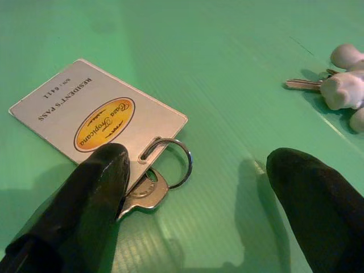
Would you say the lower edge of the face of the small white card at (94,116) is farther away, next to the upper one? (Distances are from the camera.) No.
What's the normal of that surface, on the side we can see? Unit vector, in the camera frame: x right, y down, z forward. (0.03, -0.54, -0.84)
